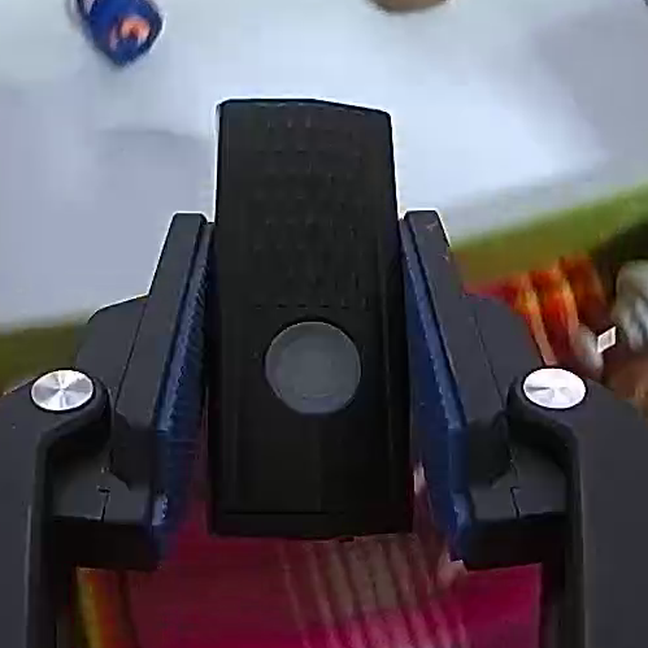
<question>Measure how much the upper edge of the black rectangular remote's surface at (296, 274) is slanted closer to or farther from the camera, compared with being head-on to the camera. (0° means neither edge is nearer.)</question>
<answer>16 deg farther from the camera.</answer>
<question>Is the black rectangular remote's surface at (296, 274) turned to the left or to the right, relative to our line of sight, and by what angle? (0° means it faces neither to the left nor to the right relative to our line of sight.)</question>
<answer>9 deg to the right.</answer>
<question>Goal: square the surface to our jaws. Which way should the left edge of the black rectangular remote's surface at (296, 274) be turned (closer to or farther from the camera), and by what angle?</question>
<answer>Turn it 9 deg farther from the camera.</answer>
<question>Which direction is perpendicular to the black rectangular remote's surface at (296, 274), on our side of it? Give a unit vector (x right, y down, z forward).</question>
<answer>x=0.19, y=-0.21, z=-0.96</answer>
